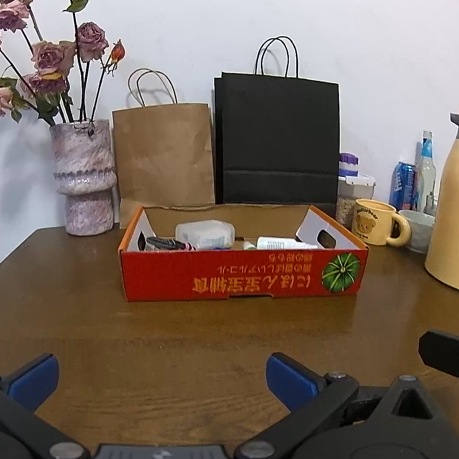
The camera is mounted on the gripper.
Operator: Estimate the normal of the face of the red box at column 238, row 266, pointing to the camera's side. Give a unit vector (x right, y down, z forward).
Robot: (0.14, 0.35, -0.92)
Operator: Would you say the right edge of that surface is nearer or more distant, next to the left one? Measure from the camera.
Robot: more distant
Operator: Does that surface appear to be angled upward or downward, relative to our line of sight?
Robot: downward
